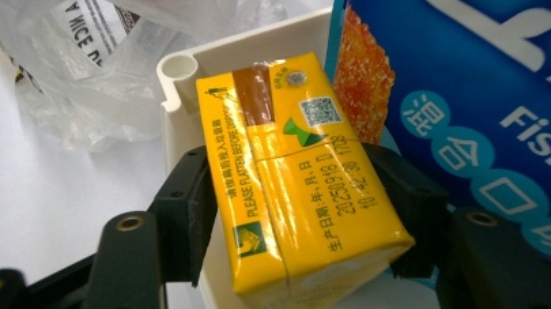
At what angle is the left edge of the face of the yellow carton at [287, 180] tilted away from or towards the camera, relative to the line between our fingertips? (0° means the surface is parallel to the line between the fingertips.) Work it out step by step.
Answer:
Normal (right, down, forward): x=-0.03, y=-0.46, z=-0.89
Line between the fingertips: x=1.00, y=0.00, z=0.05
Result: 4 deg away
